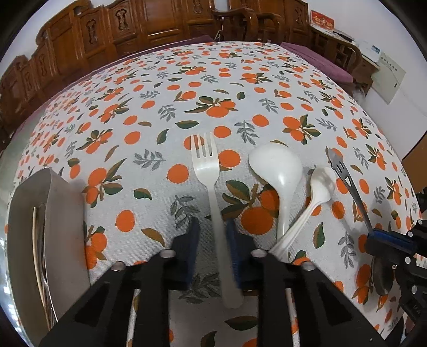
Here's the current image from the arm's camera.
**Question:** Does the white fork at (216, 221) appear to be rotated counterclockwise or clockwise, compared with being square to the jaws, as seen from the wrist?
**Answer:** Counterclockwise

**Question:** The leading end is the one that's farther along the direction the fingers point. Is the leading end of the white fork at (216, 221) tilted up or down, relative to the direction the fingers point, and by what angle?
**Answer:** Up by 46°

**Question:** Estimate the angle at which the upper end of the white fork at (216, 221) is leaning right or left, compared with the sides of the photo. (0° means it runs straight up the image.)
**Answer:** Left by 10°

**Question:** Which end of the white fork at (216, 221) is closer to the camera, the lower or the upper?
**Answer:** Lower

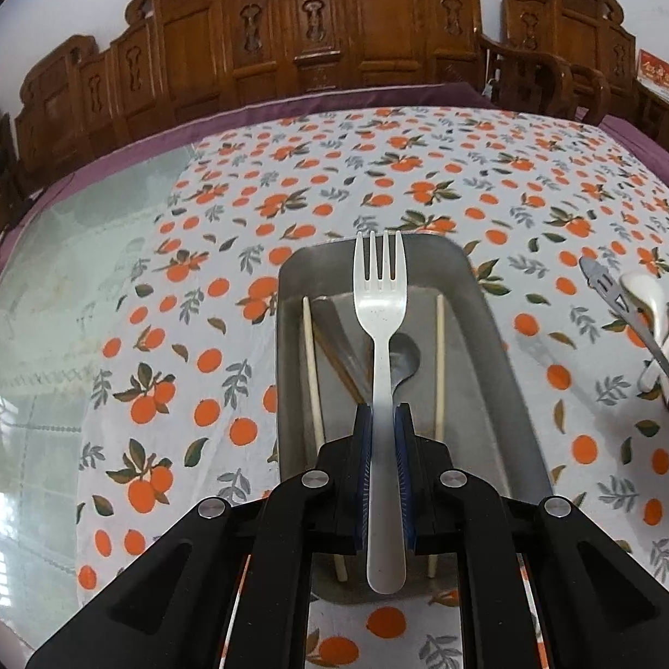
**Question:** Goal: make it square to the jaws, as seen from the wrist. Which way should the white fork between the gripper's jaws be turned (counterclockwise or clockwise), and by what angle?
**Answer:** Turn it clockwise by 2°

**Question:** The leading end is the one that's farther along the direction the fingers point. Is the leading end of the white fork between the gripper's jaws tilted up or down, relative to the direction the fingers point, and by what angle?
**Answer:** Up by 46°

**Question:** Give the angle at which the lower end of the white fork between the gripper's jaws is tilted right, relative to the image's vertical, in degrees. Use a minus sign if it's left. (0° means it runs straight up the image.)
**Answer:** 1

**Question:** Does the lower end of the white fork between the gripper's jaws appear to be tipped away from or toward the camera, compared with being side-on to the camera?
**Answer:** Toward

